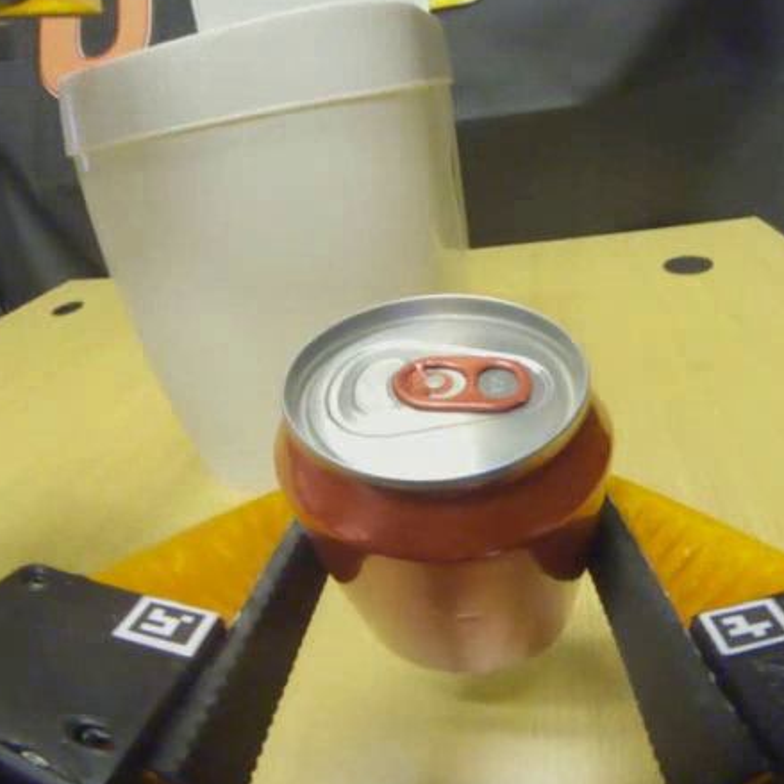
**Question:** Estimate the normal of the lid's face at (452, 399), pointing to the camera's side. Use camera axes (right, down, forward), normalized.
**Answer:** (-0.15, -0.56, -0.81)

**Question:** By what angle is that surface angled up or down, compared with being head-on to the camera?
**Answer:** 33° up.

